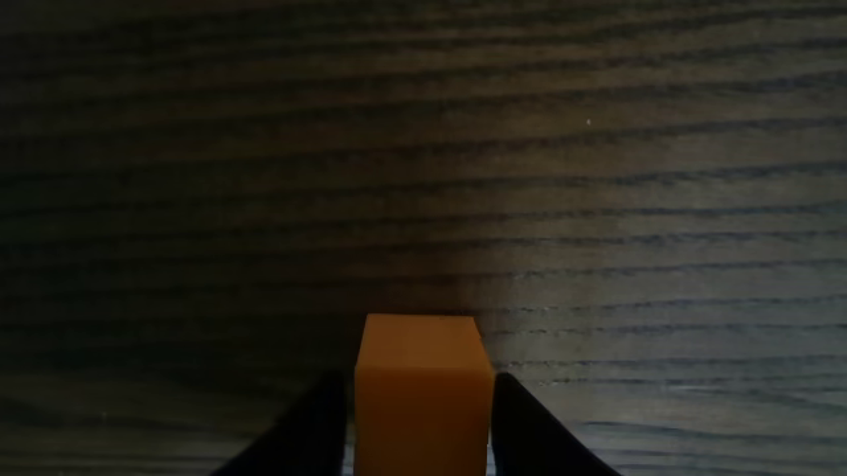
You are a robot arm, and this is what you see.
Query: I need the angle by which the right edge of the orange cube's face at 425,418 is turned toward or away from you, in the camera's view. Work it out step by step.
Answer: Normal (right, down, forward): (0.09, 0.11, -0.99)
Result: Away from me by 6 degrees
